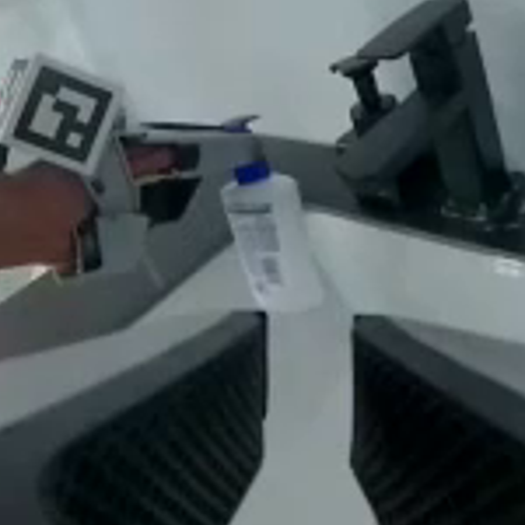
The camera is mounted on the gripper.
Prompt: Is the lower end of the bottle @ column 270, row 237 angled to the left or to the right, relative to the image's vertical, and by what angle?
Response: 17 degrees right

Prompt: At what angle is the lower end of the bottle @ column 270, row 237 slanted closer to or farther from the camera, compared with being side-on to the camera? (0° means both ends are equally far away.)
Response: 23 degrees farther

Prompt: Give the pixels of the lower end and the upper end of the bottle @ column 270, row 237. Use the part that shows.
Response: column 294, row 313 and column 247, row 162

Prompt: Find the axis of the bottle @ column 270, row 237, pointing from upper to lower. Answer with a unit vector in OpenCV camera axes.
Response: [0.28, 0.86, 0.41]

